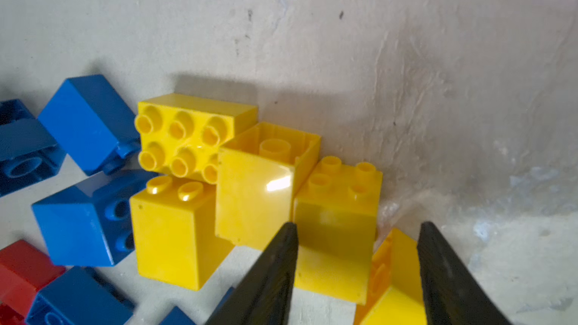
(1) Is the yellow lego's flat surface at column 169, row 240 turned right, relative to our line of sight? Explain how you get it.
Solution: Normal (right, down, forward): (-0.39, 0.41, -0.82)
Result: no
